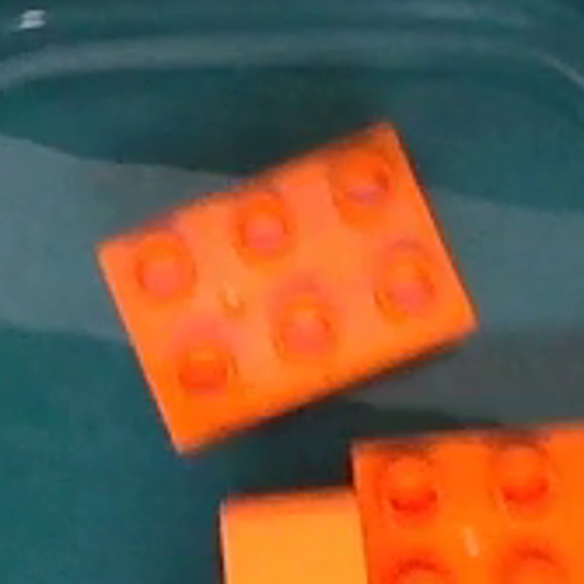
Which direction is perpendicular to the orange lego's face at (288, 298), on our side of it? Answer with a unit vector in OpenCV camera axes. x=-0.02, y=-0.17, z=-0.99
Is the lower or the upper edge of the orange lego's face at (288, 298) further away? upper
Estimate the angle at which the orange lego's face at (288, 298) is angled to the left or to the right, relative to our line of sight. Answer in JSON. {"direction": "left", "degrees": 1}
